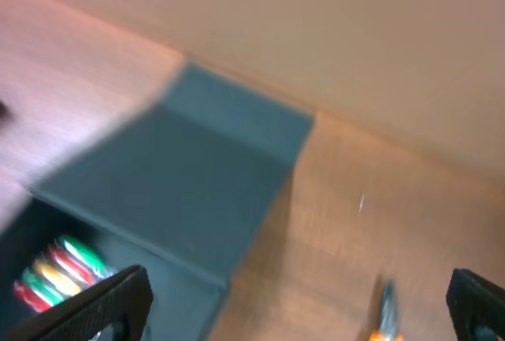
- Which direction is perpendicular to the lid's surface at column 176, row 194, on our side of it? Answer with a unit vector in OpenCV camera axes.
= (0.21, -0.68, -0.70)
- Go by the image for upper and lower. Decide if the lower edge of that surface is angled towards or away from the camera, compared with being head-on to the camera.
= towards the camera
